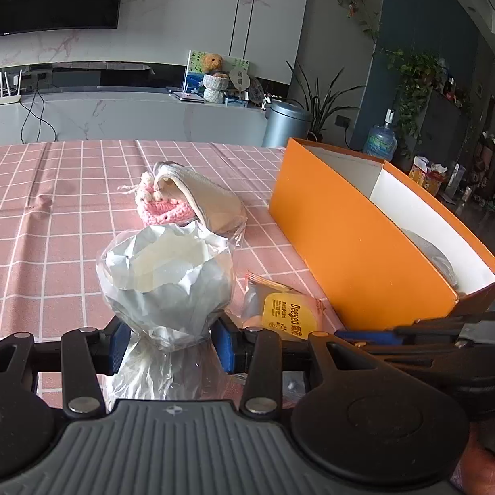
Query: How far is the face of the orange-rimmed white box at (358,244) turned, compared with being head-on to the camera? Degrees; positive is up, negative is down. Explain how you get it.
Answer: Normal (right, down, forward): (-0.89, 0.02, -0.45)
Result: -2
